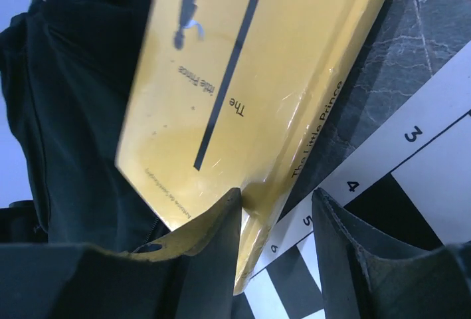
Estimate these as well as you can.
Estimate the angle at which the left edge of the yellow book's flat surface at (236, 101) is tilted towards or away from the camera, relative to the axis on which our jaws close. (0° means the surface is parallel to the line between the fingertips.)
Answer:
34° away.
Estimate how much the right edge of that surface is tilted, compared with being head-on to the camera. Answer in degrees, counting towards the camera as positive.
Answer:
43
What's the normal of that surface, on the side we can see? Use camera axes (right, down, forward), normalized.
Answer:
(-0.68, 0.06, -0.73)
